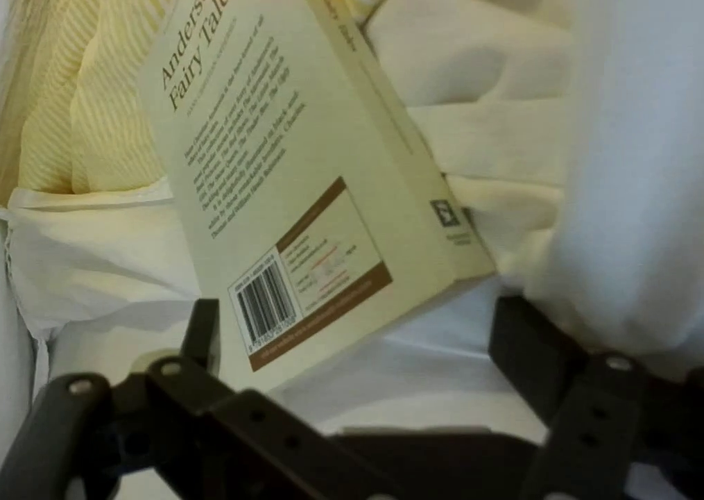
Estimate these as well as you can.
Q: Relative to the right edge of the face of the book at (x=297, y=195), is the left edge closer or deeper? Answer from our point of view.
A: Deeper
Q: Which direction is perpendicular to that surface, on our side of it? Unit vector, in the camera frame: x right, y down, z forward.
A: x=-0.69, y=0.06, z=-0.72
